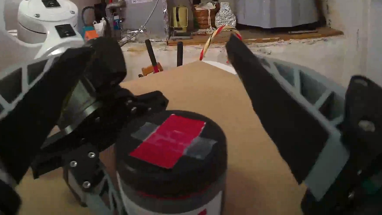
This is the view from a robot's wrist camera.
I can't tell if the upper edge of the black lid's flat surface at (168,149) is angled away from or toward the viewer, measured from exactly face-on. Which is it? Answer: away
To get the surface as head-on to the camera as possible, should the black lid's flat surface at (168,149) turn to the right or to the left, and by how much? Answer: turn it 4° right
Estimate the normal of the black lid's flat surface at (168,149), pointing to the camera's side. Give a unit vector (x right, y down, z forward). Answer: [-0.02, -0.85, -0.52]
